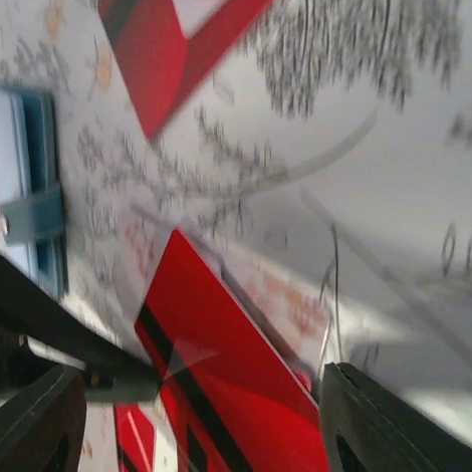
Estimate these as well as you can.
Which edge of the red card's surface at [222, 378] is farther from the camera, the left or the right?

left

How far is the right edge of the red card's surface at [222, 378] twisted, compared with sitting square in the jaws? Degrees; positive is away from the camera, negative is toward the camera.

-49

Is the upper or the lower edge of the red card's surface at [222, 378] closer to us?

upper

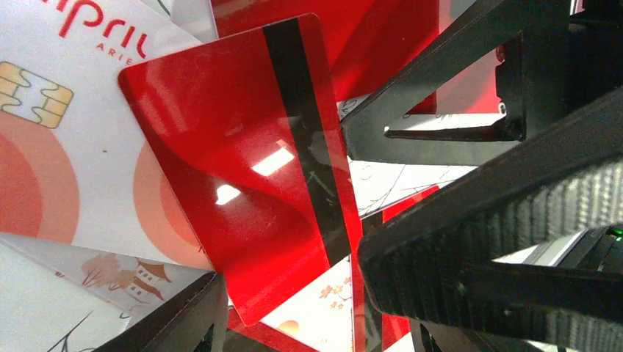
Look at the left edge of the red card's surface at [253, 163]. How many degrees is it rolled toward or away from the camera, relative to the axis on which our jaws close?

toward by 33 deg

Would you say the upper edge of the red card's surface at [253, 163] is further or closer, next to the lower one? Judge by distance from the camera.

closer

